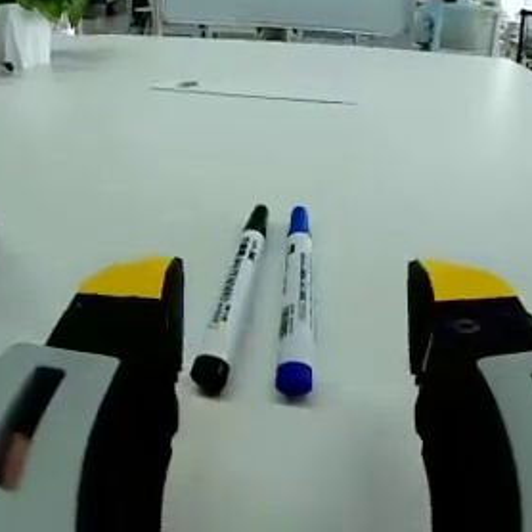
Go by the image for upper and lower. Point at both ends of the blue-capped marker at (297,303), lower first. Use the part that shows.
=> (294,397) and (299,207)
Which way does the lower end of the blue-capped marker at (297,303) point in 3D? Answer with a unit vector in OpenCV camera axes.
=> [-0.08, 0.64, -0.77]
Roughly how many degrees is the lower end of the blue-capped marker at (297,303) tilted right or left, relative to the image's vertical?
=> 1 degree left.
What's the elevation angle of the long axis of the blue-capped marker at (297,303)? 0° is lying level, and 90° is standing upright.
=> 0 degrees.
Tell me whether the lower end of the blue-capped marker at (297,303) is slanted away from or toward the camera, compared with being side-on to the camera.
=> Toward the camera.
